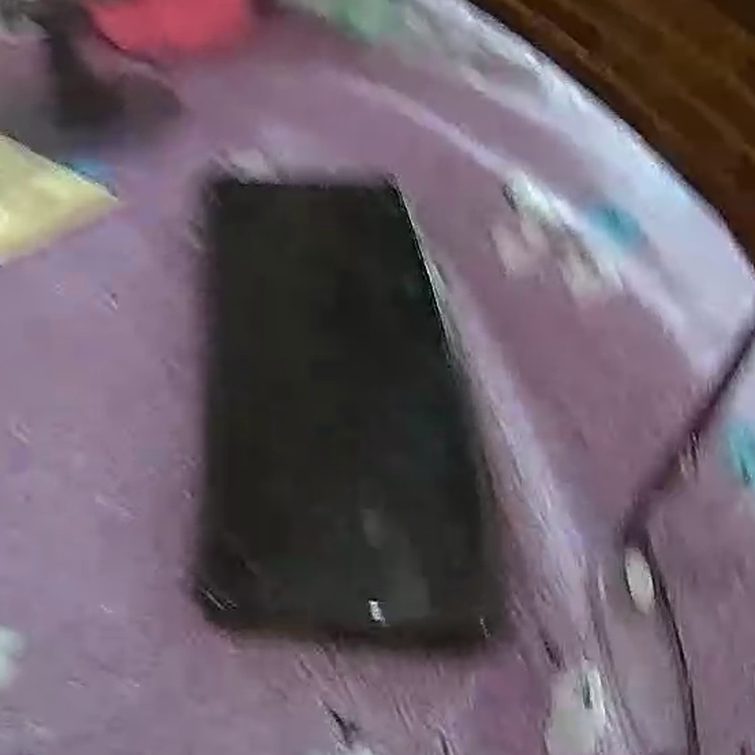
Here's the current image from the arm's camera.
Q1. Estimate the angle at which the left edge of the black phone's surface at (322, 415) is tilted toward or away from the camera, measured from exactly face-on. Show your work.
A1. Normal (right, down, forward): [0.15, -0.68, -0.72]
Result: 8° toward the camera.

